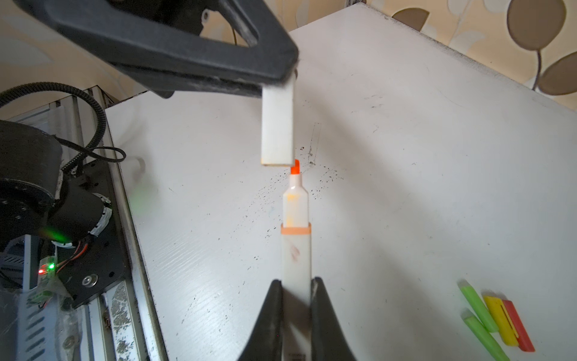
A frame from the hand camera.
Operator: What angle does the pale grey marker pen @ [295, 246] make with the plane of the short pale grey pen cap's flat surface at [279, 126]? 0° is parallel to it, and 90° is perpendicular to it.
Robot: 6°.
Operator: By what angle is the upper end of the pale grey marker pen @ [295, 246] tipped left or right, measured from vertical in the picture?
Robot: 0°.
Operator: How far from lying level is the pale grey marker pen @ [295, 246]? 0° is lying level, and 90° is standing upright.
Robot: 24°.
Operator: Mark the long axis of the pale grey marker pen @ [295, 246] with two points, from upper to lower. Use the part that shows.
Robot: [295, 159] and [296, 360]
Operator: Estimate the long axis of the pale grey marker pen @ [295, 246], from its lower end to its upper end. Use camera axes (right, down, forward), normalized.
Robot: (0.00, -0.99, 0.11)
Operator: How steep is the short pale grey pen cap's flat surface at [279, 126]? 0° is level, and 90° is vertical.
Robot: 29°.
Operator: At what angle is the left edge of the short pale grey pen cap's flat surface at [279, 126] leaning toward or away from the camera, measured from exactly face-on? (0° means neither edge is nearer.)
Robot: Away from the camera by 8°.
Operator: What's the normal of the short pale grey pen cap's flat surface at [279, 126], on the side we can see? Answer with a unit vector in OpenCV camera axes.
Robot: (-0.09, -0.01, -1.00)
